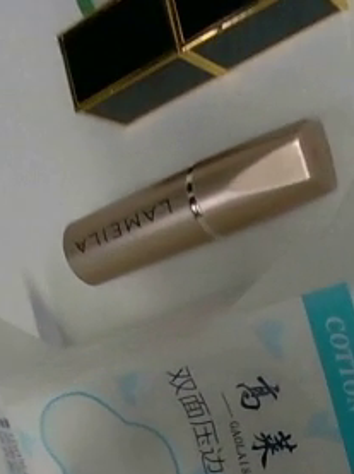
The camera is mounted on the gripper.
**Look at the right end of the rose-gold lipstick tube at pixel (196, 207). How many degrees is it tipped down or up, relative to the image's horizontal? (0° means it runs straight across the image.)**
up by 22 deg

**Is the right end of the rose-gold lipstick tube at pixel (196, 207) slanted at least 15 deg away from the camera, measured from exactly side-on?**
nope

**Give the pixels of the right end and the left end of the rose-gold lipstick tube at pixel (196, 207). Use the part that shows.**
(331, 152) and (67, 261)

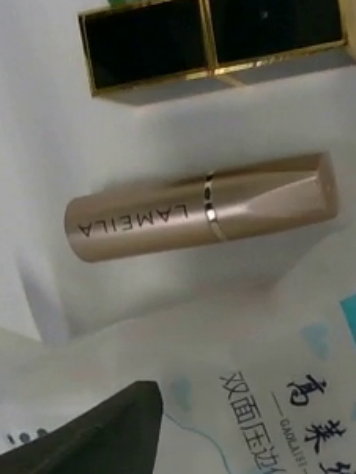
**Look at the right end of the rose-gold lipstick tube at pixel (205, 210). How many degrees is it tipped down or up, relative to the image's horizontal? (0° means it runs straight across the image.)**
up by 12 deg

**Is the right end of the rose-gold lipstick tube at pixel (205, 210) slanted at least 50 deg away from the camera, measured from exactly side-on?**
nope

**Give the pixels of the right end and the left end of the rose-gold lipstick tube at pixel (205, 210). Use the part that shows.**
(335, 182) and (68, 241)

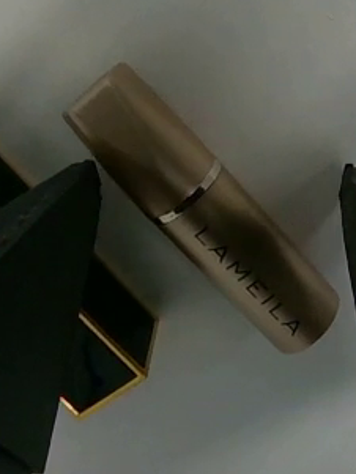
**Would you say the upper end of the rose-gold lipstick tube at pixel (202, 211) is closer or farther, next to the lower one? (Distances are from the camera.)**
closer

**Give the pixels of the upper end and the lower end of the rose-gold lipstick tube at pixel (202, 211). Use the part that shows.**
(89, 87) and (319, 338)

